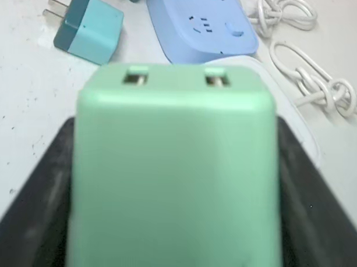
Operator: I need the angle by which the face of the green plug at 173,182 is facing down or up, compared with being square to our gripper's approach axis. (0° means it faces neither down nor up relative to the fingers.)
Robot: up by 39°
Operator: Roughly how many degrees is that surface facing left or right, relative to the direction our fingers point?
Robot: 0°
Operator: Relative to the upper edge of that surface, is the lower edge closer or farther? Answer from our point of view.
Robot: farther
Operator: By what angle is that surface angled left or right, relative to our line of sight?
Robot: 0°
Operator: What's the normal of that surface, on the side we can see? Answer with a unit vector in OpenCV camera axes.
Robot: [0.01, 0.27, -0.96]
